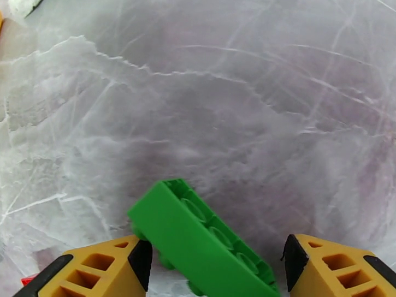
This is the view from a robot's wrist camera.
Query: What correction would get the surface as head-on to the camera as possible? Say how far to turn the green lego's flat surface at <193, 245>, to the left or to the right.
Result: turn it 13 deg to the right
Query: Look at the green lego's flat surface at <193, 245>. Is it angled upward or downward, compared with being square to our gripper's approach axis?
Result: upward
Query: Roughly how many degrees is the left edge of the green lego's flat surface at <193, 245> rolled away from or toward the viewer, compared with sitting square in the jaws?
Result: 7 deg away from the viewer
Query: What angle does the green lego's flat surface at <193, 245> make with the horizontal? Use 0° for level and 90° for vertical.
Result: 3 deg
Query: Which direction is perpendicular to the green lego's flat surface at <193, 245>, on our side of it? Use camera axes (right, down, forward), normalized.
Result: (-0.20, -0.10, -0.98)
